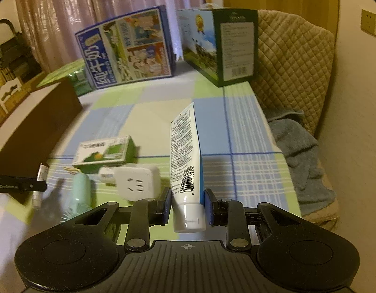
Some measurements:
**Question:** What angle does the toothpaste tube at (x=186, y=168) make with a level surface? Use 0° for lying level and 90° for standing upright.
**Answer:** 3°

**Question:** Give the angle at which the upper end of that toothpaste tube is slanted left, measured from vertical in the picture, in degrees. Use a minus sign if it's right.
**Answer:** 4

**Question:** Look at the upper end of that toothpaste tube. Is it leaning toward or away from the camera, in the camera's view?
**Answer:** away

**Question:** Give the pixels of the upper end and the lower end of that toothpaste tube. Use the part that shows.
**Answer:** (x=182, y=103) and (x=190, y=232)

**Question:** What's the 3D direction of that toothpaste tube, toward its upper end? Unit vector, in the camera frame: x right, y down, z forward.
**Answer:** x=-0.06, y=-0.76, z=0.65

